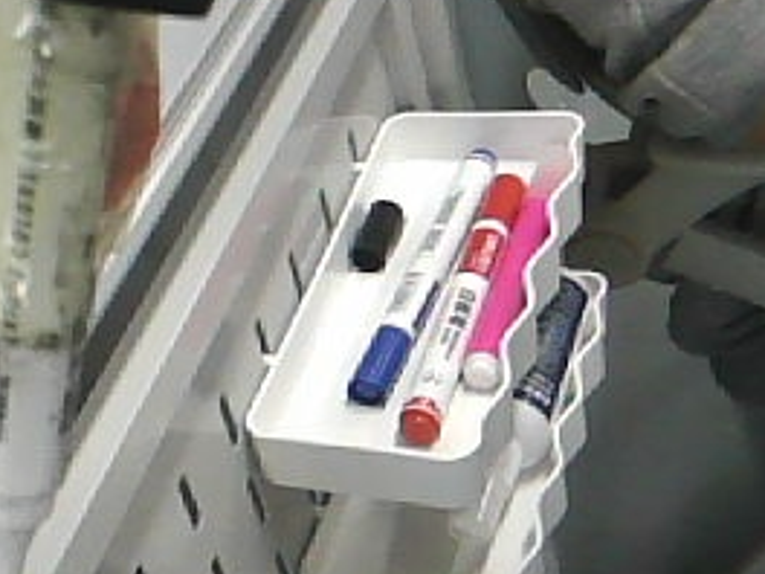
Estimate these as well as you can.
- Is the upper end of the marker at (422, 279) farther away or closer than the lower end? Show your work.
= Ends: upper (487, 150); lower (360, 404)
Axis, lower to upper (right, down, forward): (0.33, -0.65, 0.69)
Result: farther away
